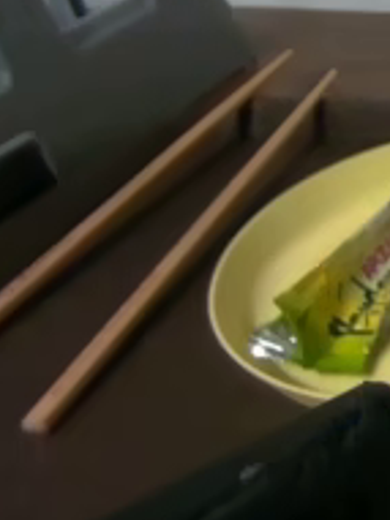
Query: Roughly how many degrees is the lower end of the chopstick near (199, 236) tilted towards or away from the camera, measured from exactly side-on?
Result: 44 degrees towards
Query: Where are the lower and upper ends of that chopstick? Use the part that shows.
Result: (28, 431) and (338, 75)
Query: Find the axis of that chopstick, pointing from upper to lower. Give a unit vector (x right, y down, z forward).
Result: (-0.42, 0.62, -0.66)
